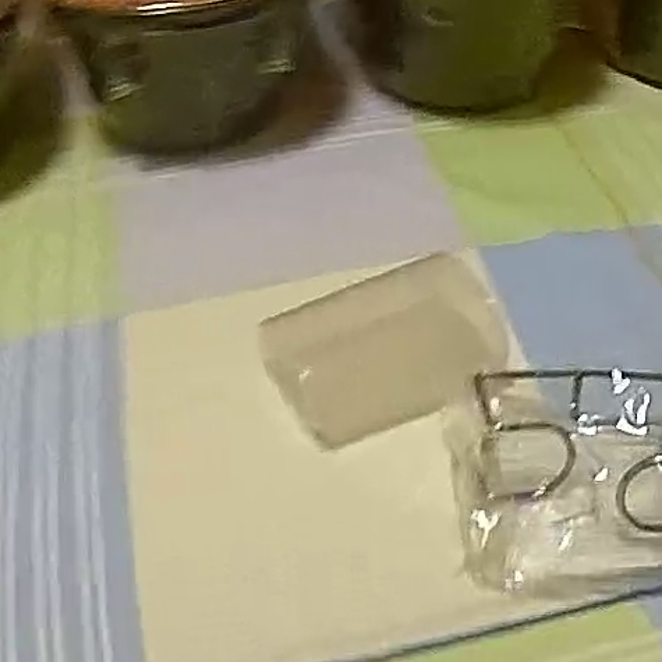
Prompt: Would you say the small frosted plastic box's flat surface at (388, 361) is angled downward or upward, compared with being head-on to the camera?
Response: up

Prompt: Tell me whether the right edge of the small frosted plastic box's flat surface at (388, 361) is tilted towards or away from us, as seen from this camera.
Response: away

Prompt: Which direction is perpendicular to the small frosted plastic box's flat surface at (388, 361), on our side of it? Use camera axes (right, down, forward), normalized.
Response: [0.38, -0.57, -0.72]

